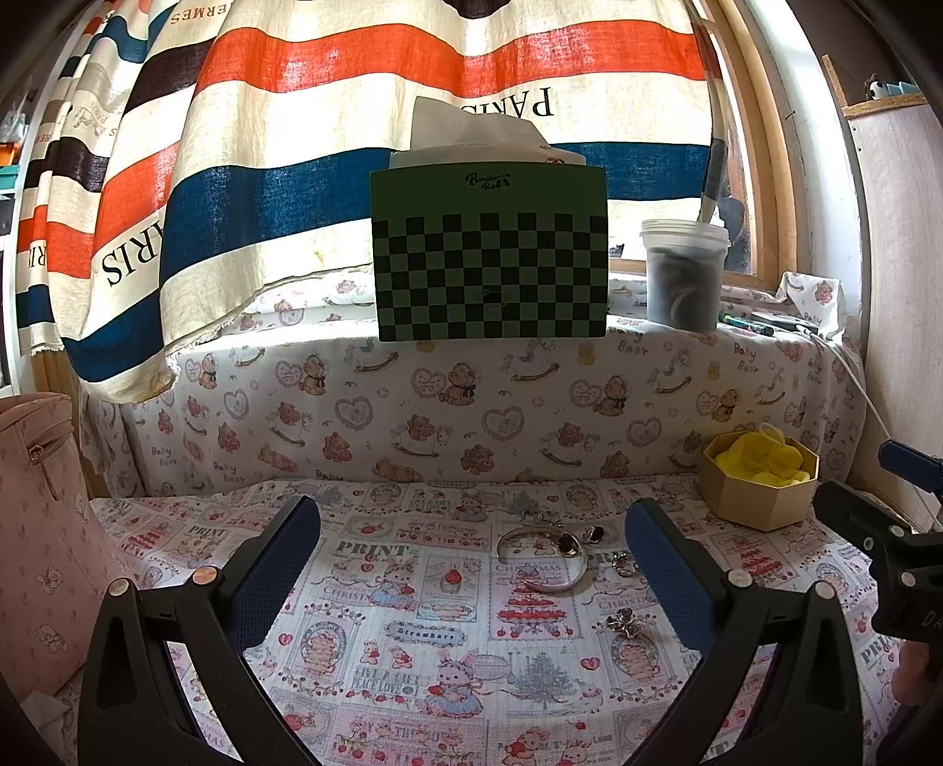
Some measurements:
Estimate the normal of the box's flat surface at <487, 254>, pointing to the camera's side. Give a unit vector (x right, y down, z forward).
[-0.03, 0.35, -0.94]

